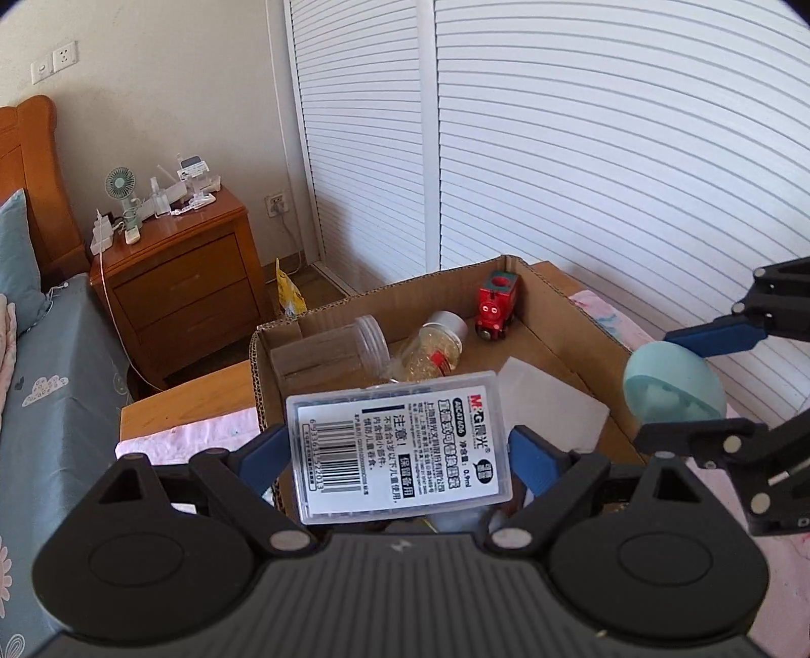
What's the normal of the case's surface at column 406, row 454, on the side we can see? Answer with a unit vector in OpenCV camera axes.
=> (0.01, -0.38, -0.92)
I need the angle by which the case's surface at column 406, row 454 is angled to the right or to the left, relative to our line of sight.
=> 1 deg right
